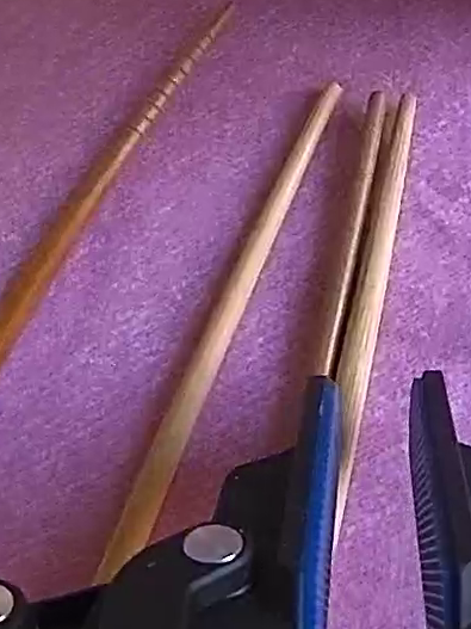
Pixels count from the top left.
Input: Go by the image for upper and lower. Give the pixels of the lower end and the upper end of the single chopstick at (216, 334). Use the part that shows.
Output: (108, 588) and (333, 82)
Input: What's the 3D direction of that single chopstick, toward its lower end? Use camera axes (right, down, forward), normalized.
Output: [-0.41, 0.90, -0.13]
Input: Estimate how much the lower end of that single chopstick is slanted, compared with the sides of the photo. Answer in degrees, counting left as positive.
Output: 24
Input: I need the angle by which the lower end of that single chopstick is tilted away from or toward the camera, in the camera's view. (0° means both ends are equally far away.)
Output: 6 degrees toward the camera
